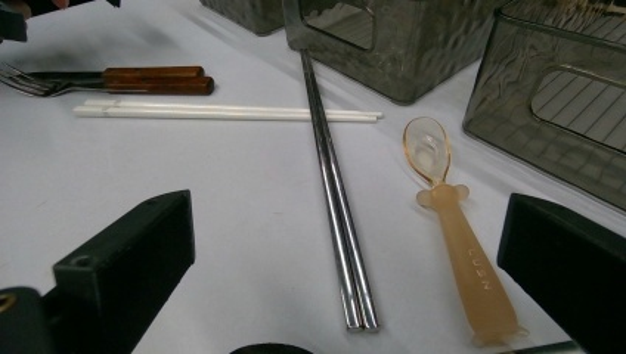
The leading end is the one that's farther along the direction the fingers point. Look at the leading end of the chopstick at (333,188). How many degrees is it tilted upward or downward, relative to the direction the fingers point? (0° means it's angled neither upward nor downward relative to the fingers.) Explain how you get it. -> Ends: upper (303,50); lower (365,333)
Axis, lower to upper (right, down, forward): (-0.13, -0.76, 0.64)
Fingers: (-0.01, -0.29, 0.96)
Result: 33 degrees up.
